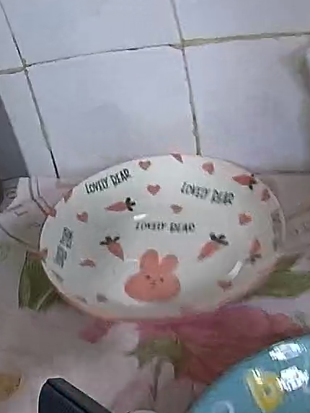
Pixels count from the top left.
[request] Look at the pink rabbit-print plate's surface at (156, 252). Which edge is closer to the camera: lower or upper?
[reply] The lower edge.
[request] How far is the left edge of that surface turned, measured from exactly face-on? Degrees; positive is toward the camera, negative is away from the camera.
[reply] -8
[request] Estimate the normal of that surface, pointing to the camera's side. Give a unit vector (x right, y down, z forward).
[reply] (-0.11, -0.80, -0.59)
